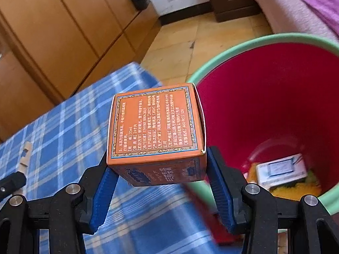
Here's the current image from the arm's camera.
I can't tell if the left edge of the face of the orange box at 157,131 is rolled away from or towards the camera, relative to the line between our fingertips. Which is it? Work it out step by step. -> Normal (right, down, forward): (-0.14, -0.50, -0.86)
Line between the fingertips: (1.00, 0.00, 0.02)
Result: away
